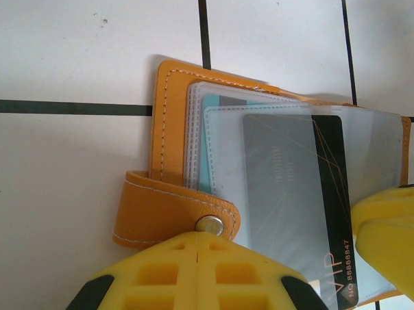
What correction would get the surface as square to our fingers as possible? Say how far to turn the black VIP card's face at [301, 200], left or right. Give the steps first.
Normal (right, down, forward): x=0.43, y=-0.05, z=-0.90
Fingers: x=-0.04, y=-0.47, z=0.88
Result: Turn it 27 degrees left.
